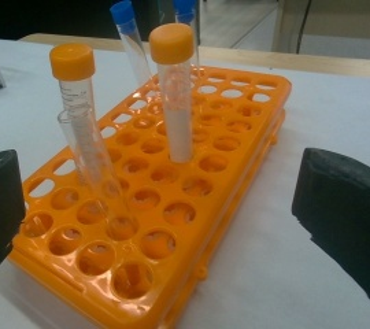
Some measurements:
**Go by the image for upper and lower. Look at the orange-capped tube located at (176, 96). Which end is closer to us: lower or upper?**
upper

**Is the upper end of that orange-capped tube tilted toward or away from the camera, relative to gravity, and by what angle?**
9 deg toward

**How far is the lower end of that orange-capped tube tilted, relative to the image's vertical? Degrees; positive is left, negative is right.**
-6

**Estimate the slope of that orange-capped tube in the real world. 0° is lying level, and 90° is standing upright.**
81 deg

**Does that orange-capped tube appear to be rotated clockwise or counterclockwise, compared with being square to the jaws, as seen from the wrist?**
counterclockwise

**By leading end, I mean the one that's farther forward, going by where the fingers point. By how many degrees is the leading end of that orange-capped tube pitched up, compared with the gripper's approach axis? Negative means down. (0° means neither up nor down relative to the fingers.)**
-58

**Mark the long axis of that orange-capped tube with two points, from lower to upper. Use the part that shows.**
(183, 162) and (169, 23)

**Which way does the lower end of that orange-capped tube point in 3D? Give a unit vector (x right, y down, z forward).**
x=0.06, y=0.63, z=0.77

